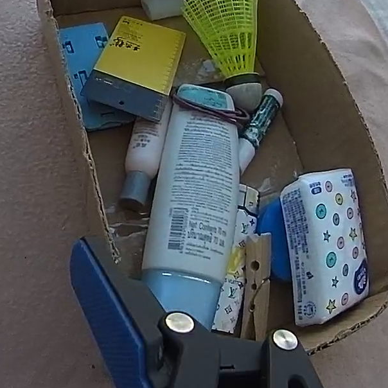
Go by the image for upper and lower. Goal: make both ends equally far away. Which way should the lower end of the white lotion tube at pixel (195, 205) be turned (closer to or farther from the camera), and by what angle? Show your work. Ends: lower (171, 323); upper (205, 85)
Axis, upper to lower (right, down, forward): [-0.11, 0.90, -0.43]
Result: turn it 26 degrees farther from the camera
